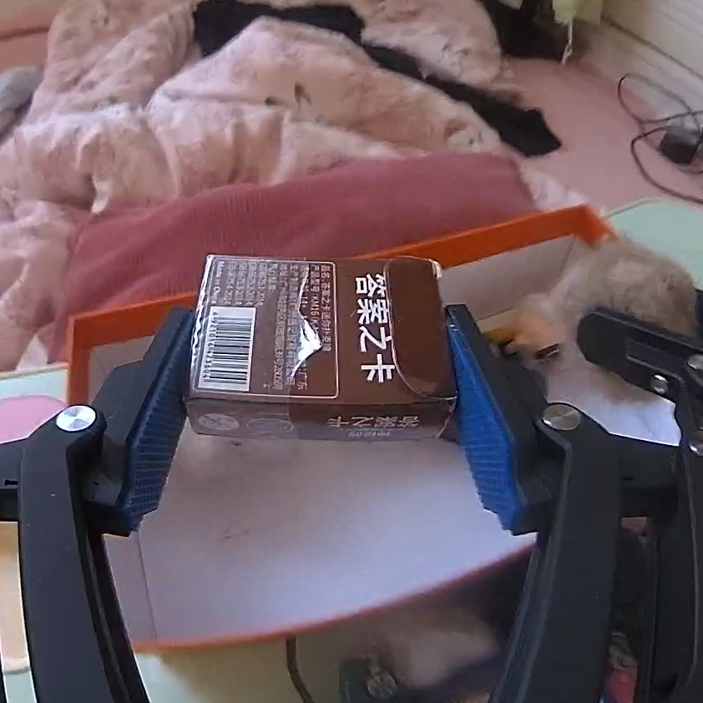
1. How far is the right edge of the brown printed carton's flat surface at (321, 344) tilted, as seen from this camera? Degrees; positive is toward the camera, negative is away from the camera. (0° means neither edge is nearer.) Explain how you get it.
Normal (right, down, forward): [0.08, -0.48, -0.87]
Result: -2
